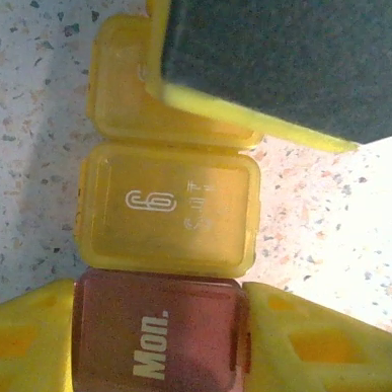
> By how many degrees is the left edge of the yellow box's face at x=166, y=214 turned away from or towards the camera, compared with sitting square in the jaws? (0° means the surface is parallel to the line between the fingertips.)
2 degrees towards
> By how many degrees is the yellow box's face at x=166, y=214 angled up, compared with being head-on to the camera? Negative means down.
-5
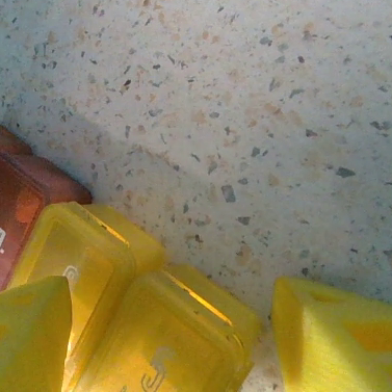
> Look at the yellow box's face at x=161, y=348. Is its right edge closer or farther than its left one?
closer
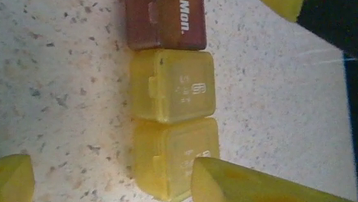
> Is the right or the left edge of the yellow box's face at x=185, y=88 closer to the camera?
left
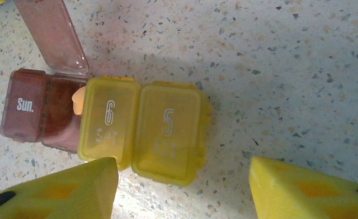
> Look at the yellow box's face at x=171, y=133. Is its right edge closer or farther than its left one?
closer
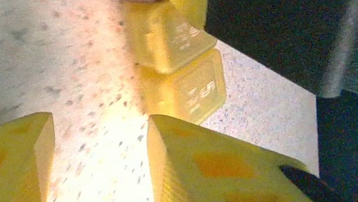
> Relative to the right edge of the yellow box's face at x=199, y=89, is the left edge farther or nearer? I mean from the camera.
nearer
